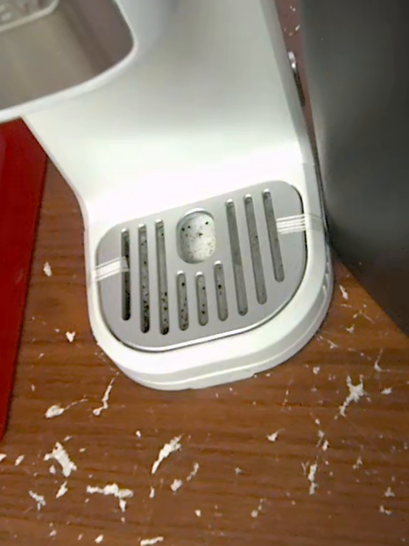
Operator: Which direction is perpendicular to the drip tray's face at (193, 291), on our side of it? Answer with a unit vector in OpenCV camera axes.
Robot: [-0.30, -0.46, -0.83]
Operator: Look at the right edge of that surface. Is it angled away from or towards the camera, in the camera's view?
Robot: Towards the camera.
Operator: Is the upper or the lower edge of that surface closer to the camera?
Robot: The lower edge.
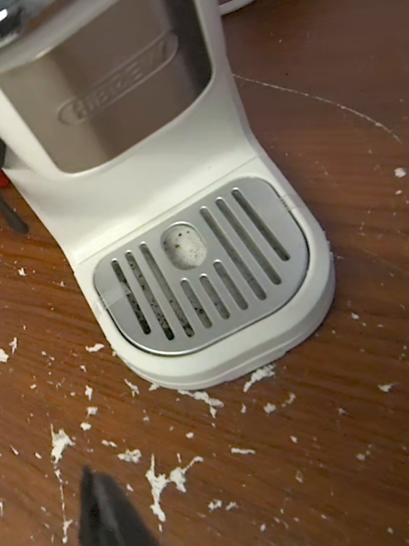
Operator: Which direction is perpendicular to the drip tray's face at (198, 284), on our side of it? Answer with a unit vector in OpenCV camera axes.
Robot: [-0.25, -0.39, -0.89]
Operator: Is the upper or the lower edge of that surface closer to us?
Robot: The lower edge.
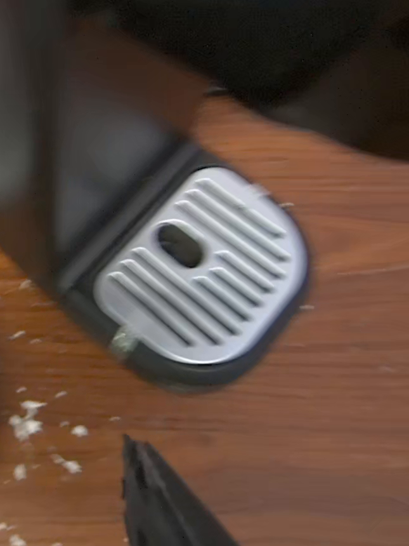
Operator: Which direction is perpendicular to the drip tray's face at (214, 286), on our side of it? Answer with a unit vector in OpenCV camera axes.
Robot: [0.26, -0.37, -0.89]
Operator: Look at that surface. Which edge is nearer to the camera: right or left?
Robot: The left edge.
